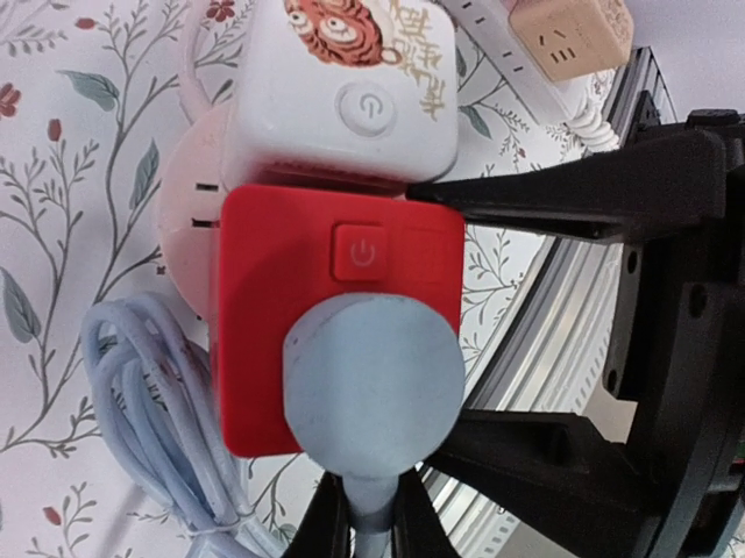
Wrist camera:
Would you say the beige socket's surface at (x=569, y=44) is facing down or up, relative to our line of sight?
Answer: down
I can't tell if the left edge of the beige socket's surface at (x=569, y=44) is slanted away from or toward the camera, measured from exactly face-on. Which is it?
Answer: away from the camera
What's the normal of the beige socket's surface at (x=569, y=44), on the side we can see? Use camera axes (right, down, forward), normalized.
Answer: [-0.50, 0.83, -0.23]
